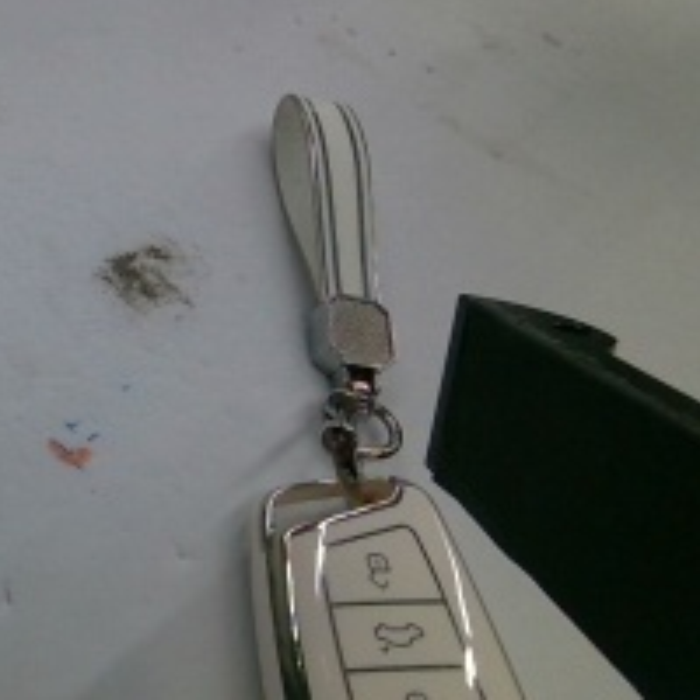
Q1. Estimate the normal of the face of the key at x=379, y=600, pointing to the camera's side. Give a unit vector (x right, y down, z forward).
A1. x=0.36, y=-0.59, z=-0.72

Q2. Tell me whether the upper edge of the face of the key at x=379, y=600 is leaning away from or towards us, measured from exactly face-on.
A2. Away from us

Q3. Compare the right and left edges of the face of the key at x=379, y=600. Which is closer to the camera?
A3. The left edge

